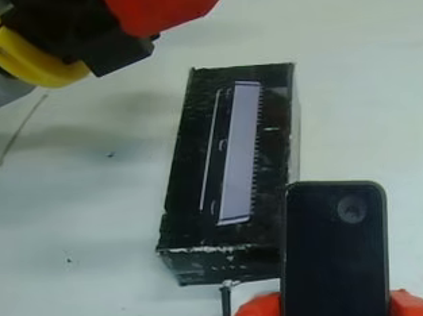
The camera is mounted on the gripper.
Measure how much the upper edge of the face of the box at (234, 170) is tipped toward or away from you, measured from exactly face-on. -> 47 degrees away
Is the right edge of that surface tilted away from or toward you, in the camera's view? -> toward
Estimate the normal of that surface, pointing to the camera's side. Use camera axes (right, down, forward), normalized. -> (-0.25, -0.73, -0.64)
